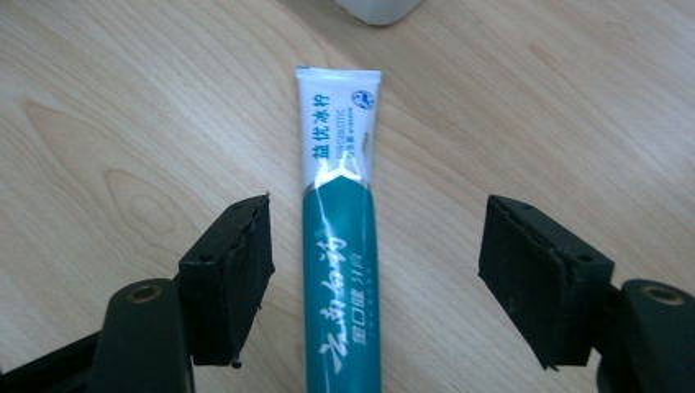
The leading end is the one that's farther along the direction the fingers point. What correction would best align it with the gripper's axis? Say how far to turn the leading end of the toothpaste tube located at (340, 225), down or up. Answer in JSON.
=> {"turn": "down", "degrees": 52}
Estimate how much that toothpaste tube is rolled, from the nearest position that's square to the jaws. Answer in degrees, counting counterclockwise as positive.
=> 2
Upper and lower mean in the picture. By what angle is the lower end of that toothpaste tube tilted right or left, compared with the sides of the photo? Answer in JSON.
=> {"direction": "right", "degrees": 1}
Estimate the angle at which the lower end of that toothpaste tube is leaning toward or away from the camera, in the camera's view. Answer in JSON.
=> {"direction": "toward", "degrees": 19}
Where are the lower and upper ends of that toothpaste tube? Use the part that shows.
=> (343, 392) and (338, 67)
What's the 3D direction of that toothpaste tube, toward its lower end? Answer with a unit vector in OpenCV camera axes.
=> [0.02, 0.94, -0.35]
